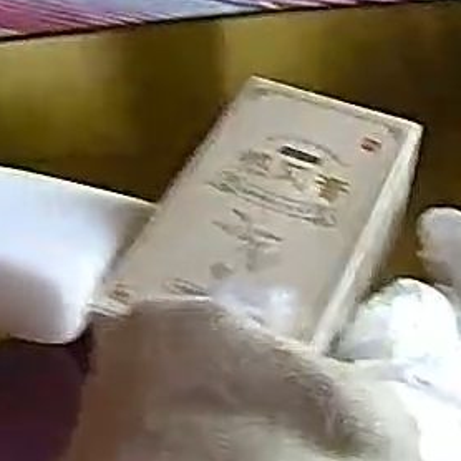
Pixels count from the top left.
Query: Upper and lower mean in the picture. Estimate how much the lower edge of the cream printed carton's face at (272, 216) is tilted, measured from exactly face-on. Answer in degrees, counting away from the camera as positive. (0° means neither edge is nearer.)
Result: -44
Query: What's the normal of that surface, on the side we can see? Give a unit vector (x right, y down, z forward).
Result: x=0.04, y=-0.68, z=-0.73
